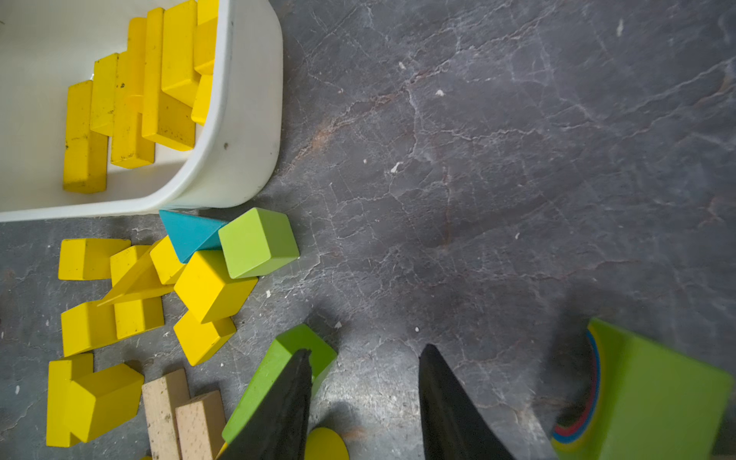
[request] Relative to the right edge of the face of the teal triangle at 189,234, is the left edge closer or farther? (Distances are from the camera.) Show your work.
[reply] Normal (right, down, forward): [-0.28, -0.08, -0.96]
Result: Farther
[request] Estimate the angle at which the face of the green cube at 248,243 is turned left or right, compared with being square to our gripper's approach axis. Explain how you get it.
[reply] Normal (right, down, forward): [-0.27, -0.07, -0.96]
Fingers: [-0.01, -0.47, 0.88]
Result: Left by 20 deg
